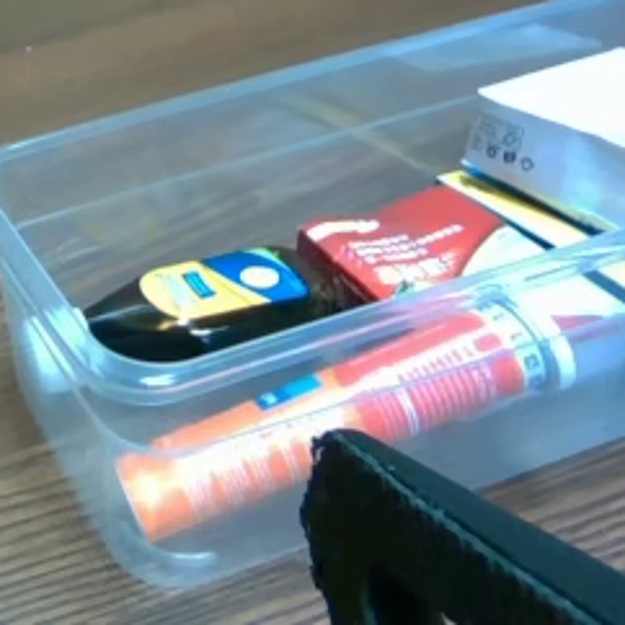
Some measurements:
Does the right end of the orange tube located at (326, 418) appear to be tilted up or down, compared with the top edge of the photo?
up
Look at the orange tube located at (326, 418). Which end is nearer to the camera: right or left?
left
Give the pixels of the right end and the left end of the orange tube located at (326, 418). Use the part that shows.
(555, 324) and (127, 499)
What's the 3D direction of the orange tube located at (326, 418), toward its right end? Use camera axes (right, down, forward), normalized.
x=0.78, y=-0.35, z=0.52
